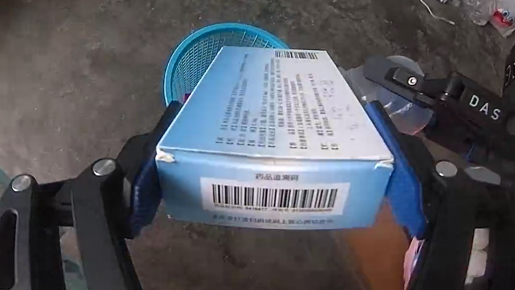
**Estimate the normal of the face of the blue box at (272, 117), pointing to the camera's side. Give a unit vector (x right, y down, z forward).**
(0.03, -0.83, -0.56)

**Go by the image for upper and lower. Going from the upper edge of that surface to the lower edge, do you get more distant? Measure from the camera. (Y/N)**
N

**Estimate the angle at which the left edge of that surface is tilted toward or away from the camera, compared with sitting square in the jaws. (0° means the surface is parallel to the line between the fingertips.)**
2 degrees toward.

